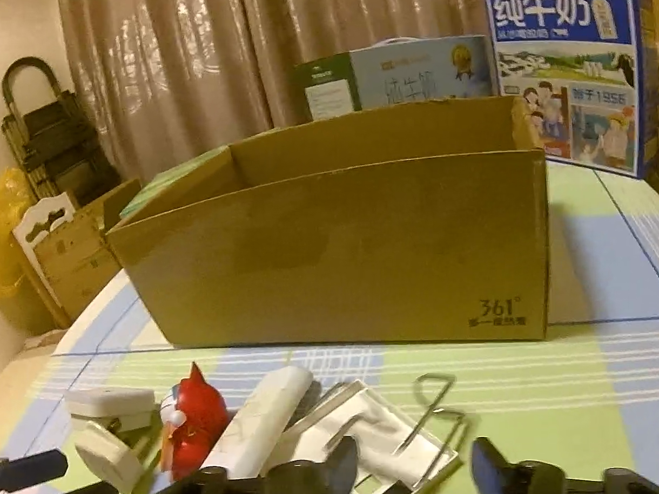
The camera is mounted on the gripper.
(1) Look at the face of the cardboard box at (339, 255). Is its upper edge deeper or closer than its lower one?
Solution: closer
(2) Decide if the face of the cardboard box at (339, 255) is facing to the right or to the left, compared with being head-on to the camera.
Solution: left
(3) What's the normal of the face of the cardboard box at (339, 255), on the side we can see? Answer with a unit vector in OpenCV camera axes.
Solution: (-0.32, 0.52, -0.80)
